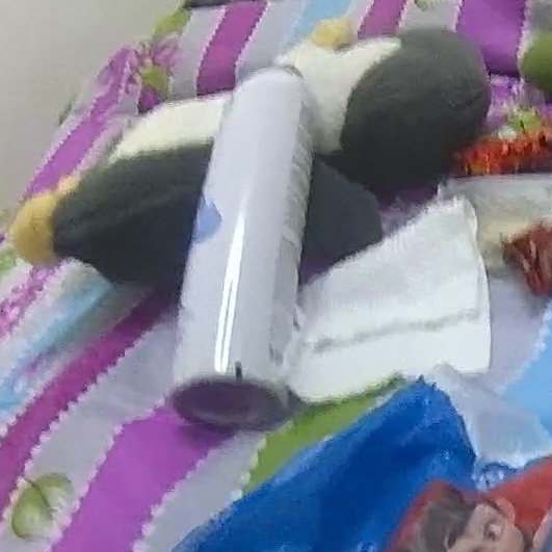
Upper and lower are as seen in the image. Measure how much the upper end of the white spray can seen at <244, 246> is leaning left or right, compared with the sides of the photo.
right by 8°
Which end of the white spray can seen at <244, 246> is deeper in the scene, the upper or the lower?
upper
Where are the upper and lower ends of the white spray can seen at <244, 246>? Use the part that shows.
<278, 67> and <226, 428>
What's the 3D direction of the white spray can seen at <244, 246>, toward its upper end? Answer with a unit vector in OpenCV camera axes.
[0.06, -0.82, 0.57]
